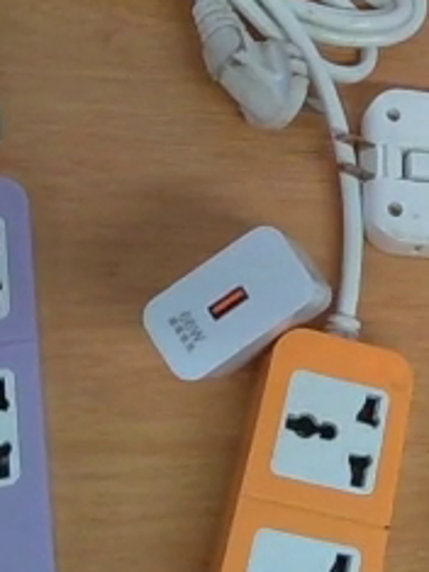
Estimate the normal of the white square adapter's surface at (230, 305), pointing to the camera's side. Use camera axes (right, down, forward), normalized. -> [-0.12, -0.01, -0.99]
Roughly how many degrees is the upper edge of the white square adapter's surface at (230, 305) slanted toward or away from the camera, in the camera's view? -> 0°
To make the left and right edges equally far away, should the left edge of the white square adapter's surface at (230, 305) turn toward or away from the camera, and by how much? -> turn it toward the camera by 6°
